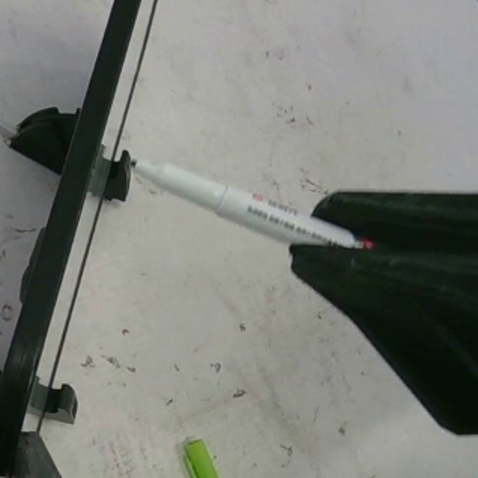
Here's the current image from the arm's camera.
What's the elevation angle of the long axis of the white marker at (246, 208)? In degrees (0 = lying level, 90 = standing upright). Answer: 29°
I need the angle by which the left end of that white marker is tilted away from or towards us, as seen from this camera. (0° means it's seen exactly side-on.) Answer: 2° towards us
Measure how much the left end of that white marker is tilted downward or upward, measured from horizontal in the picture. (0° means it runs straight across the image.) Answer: 21° upward
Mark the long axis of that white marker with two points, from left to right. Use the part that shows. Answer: (133, 165) and (367, 254)
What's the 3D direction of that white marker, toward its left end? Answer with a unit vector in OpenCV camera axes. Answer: (-0.92, -0.39, -0.04)
